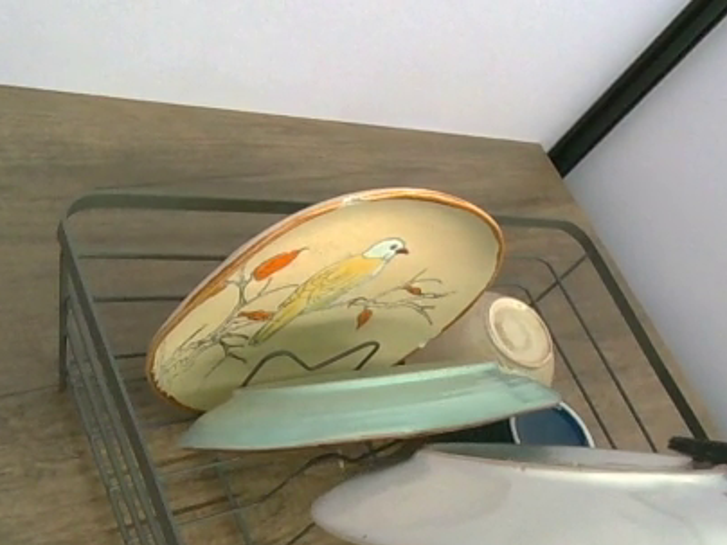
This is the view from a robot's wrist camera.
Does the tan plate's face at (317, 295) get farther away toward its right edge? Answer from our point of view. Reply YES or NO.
YES
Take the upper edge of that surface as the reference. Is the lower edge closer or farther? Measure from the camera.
farther
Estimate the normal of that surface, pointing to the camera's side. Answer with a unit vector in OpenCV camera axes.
x=0.38, y=0.79, z=-0.48
